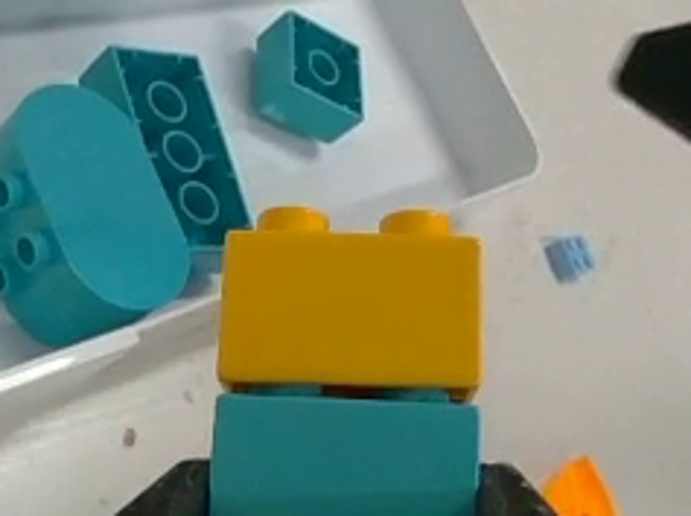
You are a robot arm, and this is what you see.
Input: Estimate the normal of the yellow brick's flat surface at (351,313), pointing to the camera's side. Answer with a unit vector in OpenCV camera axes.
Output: [-0.02, -0.30, -0.96]
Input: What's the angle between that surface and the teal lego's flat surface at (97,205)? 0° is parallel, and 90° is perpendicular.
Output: 43°.
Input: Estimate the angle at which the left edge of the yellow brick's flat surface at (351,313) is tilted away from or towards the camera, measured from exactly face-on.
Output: 1° away from the camera.
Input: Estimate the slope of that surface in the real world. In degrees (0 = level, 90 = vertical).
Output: 43°.
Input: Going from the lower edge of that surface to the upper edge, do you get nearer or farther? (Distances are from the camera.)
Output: Farther.
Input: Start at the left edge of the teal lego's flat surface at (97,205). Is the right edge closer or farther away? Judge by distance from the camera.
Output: Farther away.
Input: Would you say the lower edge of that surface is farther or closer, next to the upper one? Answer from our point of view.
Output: Closer.
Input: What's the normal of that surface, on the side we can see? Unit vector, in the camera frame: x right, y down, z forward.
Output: [0.64, -0.40, -0.65]
